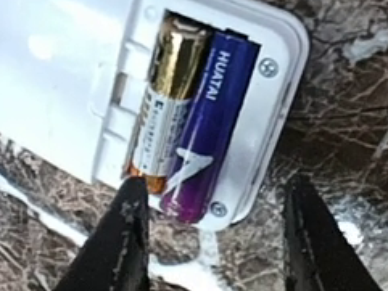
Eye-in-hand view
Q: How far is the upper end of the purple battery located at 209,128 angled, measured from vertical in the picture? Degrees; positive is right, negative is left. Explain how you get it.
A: Ends: upper 239,36; lower 179,220
Result: 18
